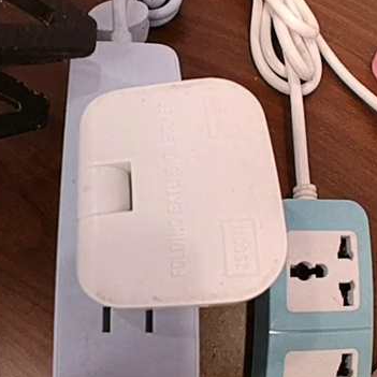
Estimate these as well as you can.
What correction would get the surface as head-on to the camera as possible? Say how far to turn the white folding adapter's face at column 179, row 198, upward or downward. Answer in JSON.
{"turn": "down", "degrees": 19}
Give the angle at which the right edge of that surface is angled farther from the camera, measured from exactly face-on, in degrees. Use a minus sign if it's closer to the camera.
-6
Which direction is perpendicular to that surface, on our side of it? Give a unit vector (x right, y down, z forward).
[-0.07, -0.36, -0.93]
